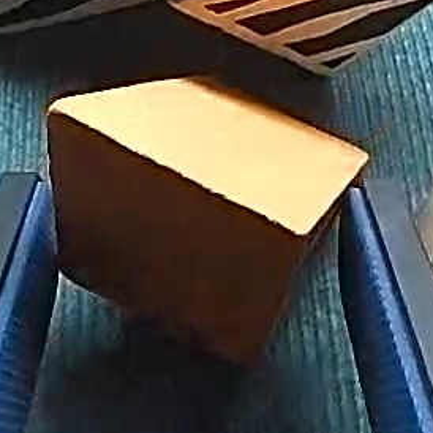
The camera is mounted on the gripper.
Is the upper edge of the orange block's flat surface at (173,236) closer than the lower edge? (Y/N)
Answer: Y
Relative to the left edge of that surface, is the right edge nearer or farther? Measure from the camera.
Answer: nearer
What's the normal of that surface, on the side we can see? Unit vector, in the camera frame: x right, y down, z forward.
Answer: x=-0.45, y=0.68, z=-0.57
